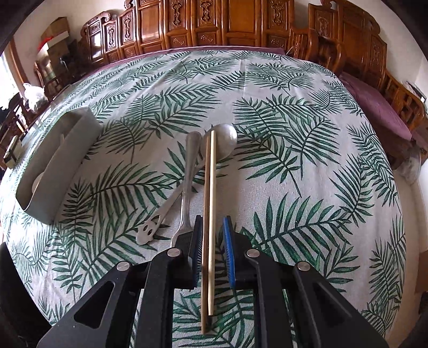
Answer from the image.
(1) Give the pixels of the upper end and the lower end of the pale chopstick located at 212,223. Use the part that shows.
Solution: 213,130 and 211,315
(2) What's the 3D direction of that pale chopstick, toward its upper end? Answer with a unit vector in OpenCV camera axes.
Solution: [0.01, -0.87, 0.50]
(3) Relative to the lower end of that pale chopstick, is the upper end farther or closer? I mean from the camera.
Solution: Farther
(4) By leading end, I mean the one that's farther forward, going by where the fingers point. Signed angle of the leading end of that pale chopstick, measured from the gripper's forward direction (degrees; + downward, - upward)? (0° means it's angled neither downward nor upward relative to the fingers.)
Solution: -48
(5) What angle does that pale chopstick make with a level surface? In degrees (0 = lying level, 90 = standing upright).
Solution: 3 degrees
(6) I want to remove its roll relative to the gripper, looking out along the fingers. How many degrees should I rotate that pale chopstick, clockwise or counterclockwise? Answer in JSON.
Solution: {"turn": "CCW", "degrees": 1}
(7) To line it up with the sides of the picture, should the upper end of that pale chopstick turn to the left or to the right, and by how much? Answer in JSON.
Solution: {"turn": "left", "degrees": 1}
